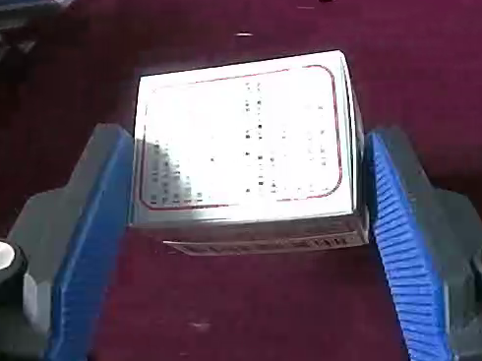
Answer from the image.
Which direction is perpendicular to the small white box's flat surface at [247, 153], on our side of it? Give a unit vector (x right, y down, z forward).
x=-0.28, y=-0.23, z=-0.93
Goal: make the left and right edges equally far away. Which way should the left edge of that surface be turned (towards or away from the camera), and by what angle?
Turn it towards the camera by 16°.
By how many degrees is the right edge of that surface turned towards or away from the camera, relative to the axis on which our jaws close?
Towards by 16°.
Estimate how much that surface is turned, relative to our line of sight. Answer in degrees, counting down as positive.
-16
